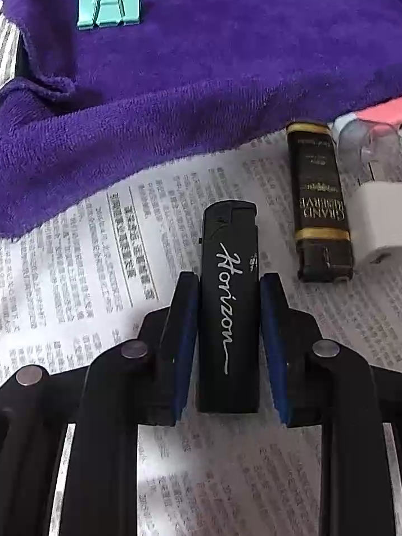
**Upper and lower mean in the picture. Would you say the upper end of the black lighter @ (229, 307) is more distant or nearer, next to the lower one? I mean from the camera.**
more distant

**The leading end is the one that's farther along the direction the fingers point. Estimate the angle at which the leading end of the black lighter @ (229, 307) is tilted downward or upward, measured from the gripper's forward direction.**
up by 44°

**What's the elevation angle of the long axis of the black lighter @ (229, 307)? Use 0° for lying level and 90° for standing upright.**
2°

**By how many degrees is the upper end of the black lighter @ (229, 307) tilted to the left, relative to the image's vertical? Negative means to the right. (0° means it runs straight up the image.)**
-1

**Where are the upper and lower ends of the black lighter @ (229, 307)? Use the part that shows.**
(230, 200) and (228, 413)

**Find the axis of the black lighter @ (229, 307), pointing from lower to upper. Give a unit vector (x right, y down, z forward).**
[0.04, -0.95, 0.31]

